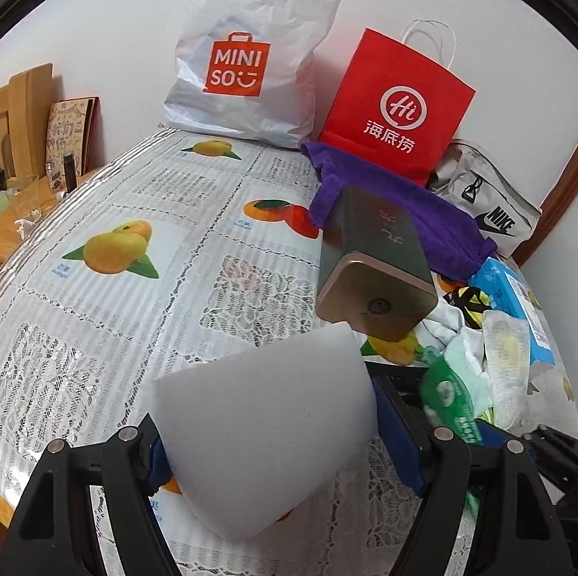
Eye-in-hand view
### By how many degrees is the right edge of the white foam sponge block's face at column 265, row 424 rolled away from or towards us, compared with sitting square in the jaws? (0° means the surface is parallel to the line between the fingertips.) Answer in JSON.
{"direction": "away", "degrees": 21}

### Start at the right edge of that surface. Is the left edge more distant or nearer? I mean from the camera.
Nearer.

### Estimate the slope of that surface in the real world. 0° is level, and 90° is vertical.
17°.

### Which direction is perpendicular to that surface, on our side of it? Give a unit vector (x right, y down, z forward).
(0.39, -0.38, -0.84)

